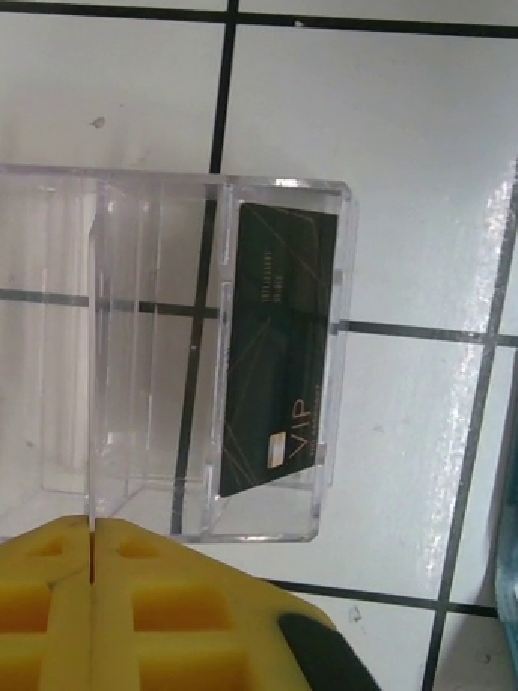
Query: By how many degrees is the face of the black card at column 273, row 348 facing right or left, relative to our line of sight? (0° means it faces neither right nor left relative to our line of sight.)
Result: Right by 42 degrees
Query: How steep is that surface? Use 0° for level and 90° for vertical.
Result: 29 degrees
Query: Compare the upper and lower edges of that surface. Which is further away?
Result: Lower
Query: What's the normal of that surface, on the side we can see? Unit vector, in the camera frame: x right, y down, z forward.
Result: (0.64, 0.19, -0.74)
